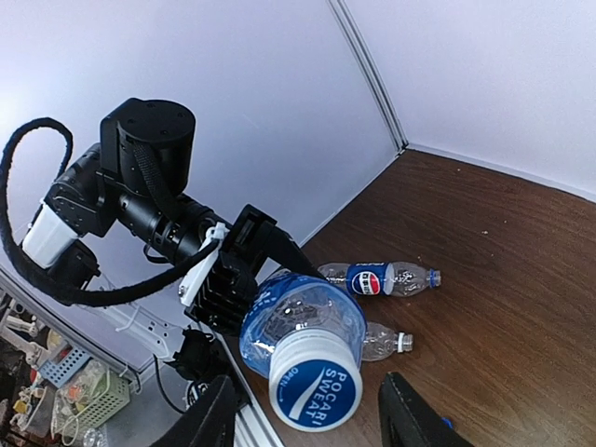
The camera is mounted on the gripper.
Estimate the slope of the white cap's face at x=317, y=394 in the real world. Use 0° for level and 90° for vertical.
55 degrees

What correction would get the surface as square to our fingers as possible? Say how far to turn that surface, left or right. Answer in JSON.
{"turn": "left", "degrees": 4}

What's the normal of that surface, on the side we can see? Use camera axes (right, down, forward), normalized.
[0.03, -0.03, -1.00]

